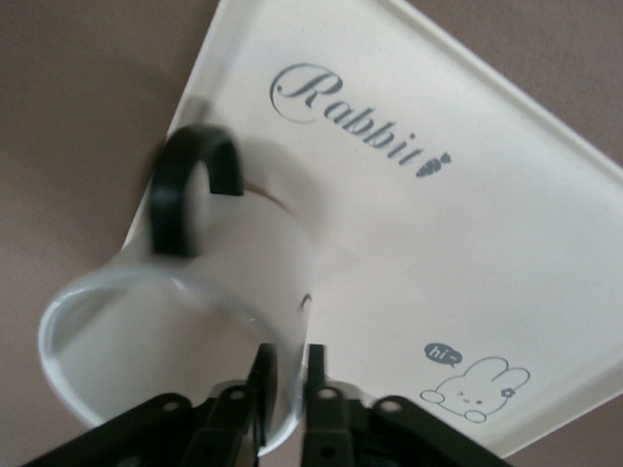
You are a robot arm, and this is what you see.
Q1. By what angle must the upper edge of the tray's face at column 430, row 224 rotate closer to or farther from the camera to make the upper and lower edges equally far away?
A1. turn it 31 deg farther from the camera

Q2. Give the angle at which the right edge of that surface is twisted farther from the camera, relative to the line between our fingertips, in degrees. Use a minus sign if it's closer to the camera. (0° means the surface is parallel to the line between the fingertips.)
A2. -3

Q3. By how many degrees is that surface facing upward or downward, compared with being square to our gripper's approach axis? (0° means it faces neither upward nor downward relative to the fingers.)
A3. 27 deg down

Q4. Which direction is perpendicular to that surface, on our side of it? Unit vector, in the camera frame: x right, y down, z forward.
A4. x=-0.06, y=0.52, z=-0.85

